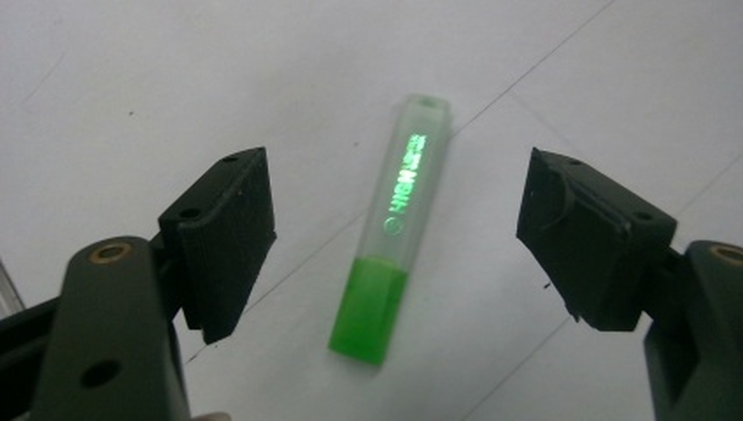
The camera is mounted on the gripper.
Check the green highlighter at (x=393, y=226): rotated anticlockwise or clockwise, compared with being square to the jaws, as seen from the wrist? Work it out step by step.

Ends: upper (x=432, y=96); lower (x=354, y=357)
Axis, lower to upper (right, down, forward): x=0.30, y=-0.94, z=0.16
Fingers: x=0.00, y=-0.30, z=0.95
Result: Clockwise.

